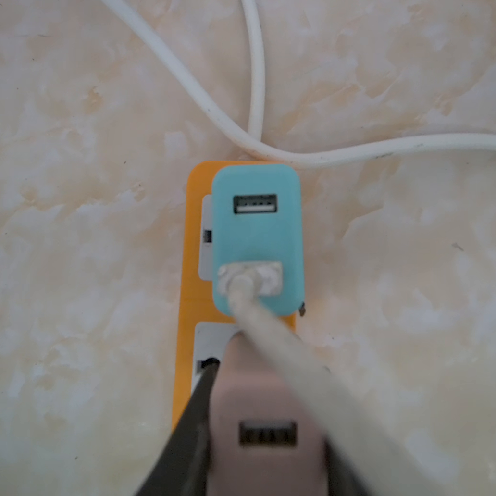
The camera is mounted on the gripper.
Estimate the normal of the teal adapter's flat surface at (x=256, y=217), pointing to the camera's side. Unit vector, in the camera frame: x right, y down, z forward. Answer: x=-0.02, y=-0.08, z=-1.00
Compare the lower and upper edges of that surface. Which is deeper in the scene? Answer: the upper edge
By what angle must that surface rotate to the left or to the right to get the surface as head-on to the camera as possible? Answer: 0°
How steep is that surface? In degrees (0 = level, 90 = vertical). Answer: 8°
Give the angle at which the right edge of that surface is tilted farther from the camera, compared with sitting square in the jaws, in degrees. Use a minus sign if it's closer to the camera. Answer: 2
